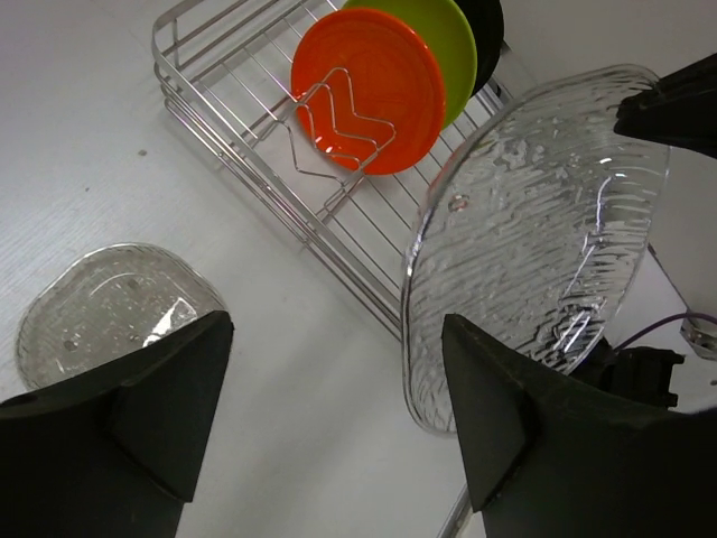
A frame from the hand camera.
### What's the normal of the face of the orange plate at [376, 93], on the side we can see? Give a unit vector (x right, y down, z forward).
x=-0.39, y=0.58, z=-0.72

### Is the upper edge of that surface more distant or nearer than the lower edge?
nearer

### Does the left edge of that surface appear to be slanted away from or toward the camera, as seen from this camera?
away

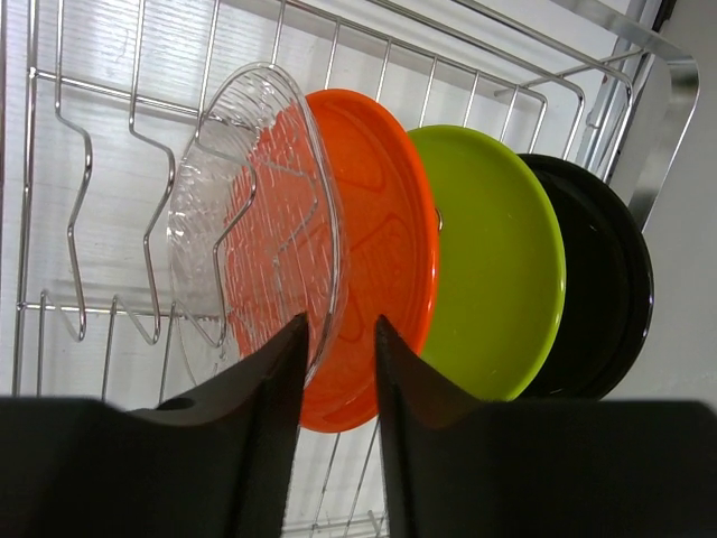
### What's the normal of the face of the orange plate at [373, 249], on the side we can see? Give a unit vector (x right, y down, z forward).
x=-0.69, y=-0.05, z=-0.72

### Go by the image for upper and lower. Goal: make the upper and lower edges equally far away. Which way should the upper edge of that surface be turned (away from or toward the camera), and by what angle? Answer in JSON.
{"turn": "toward", "degrees": 6}

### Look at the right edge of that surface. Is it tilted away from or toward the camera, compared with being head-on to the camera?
toward

